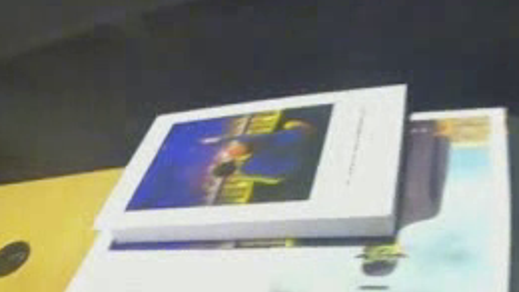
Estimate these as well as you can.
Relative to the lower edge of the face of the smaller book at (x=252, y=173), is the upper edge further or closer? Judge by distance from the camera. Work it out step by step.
Normal (right, down, forward): x=-0.32, y=-0.78, z=-0.54
Result: further
